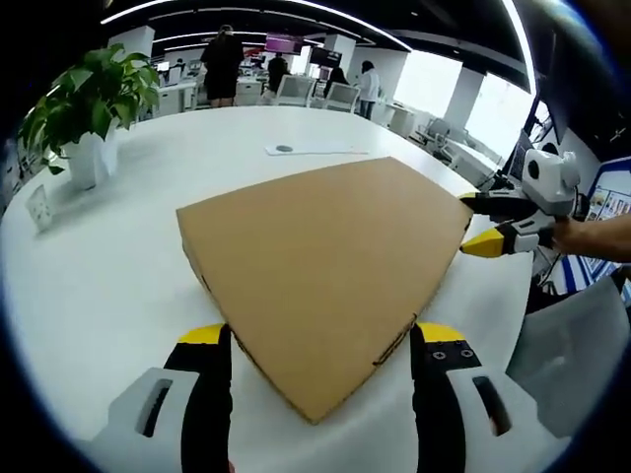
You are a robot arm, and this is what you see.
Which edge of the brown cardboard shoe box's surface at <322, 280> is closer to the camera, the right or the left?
left
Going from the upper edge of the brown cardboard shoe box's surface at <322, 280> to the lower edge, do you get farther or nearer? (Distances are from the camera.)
nearer
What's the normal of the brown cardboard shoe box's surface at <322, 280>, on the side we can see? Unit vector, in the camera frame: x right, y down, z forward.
(0.17, -0.69, -0.70)
